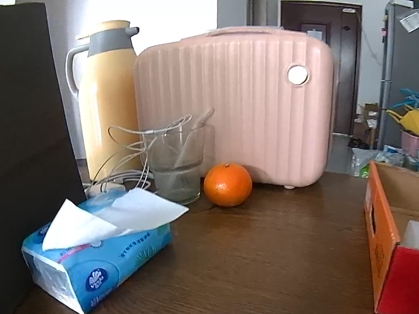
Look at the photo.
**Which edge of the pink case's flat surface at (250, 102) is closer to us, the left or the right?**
right

